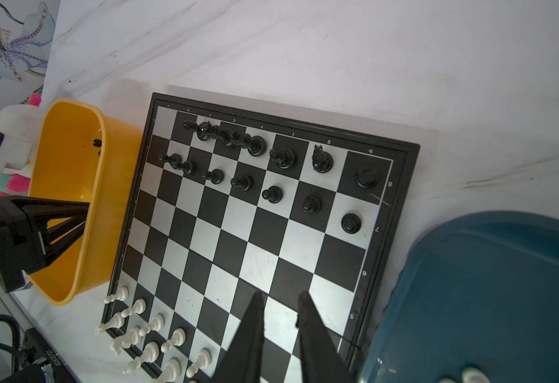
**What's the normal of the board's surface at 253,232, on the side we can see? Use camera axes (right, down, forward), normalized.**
(-0.39, -0.02, -0.92)

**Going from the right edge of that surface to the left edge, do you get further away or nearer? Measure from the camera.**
Further away

